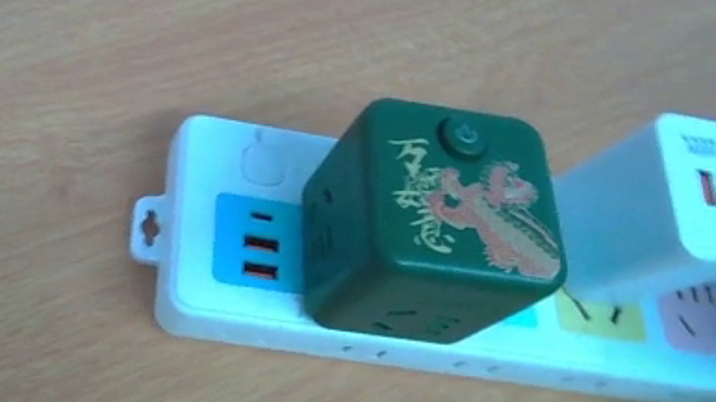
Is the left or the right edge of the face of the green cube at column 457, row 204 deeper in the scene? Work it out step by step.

Normal (right, down, forward): x=0.39, y=-0.43, z=-0.81
Result: right

